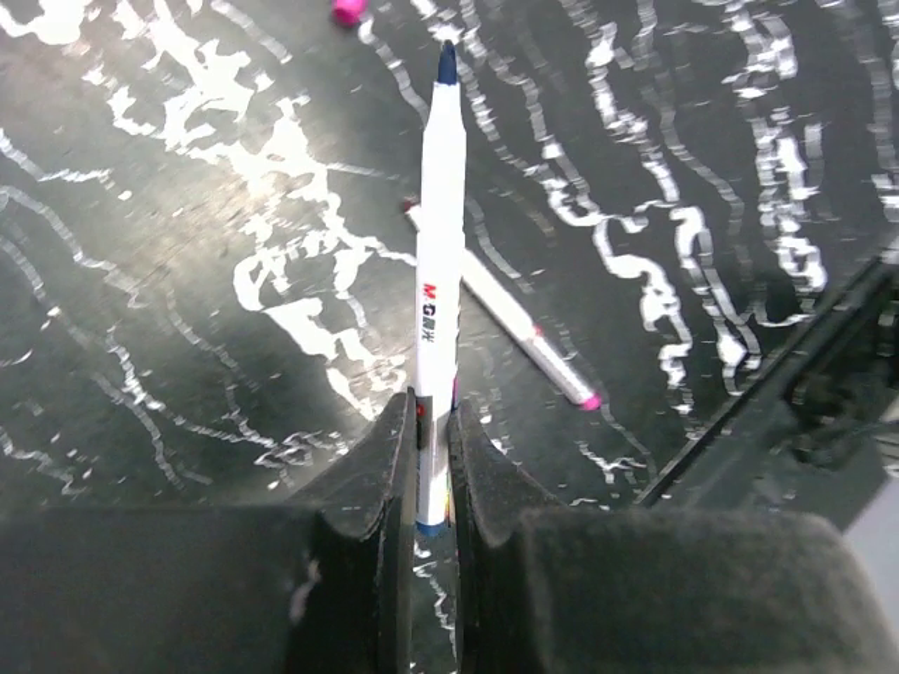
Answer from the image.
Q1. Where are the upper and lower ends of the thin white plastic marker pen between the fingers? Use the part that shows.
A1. x=448, y=42 and x=430, y=534

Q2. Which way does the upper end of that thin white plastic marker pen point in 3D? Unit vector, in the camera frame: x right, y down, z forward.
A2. [0.04, -0.84, -0.54]

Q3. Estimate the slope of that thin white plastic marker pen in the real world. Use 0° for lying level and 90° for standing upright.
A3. 28°

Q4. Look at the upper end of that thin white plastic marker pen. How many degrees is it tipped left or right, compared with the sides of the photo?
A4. 2° right

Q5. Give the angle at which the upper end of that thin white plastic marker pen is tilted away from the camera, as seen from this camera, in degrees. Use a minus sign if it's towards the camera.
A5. -35

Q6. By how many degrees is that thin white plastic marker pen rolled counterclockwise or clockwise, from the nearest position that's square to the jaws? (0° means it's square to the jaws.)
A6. 2° clockwise

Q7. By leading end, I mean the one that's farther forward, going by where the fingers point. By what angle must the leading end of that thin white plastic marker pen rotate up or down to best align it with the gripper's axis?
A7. turn it 73° down

